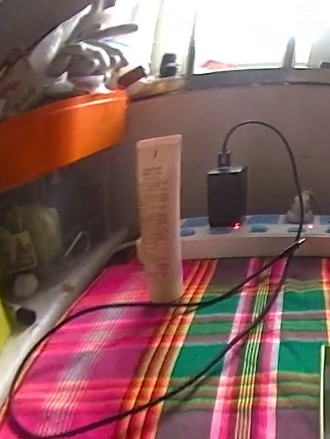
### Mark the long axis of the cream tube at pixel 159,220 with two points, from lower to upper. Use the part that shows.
165,304 and 161,136

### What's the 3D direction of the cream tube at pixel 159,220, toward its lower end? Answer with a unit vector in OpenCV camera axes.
[0.10, 0.97, 0.20]

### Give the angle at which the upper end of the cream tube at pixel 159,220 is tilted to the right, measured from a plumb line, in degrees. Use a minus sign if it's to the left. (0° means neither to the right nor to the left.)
3

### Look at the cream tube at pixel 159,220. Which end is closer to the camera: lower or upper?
The upper end

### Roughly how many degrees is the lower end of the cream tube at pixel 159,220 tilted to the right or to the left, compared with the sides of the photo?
To the right by 2°

